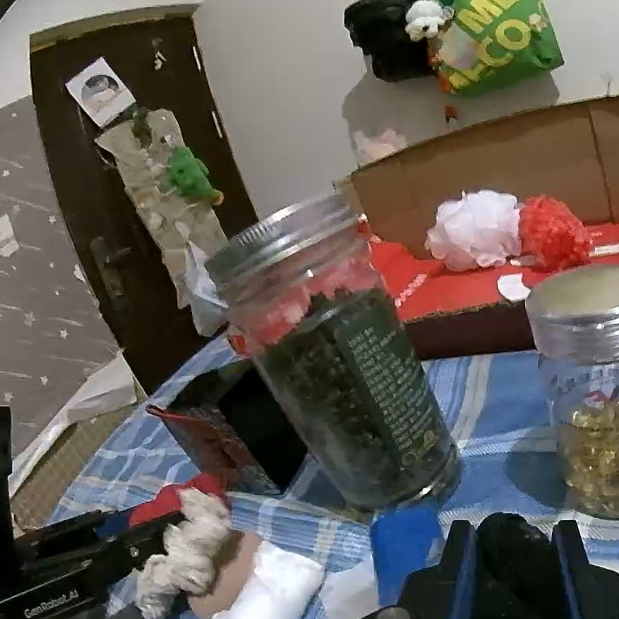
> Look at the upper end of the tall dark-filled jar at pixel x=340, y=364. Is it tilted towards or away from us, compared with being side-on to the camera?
towards
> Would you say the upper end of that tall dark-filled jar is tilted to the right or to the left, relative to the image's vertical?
left
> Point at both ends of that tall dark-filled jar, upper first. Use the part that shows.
x=275, y=213 and x=417, y=510
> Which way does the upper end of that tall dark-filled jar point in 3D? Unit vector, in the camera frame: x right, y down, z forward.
(-0.43, -0.89, -0.18)
